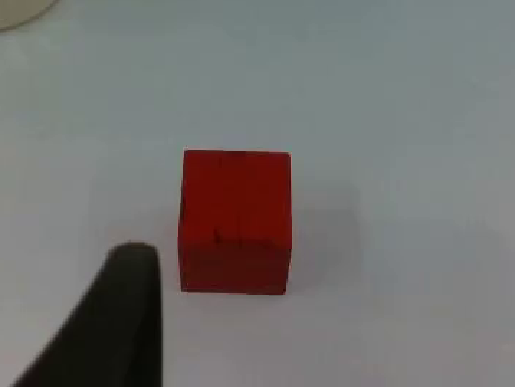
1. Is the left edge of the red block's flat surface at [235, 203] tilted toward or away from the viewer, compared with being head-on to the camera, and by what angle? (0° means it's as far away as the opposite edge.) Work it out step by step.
Normal (right, down, forward): [0.07, -0.53, -0.84]
Result: 3 degrees toward the viewer
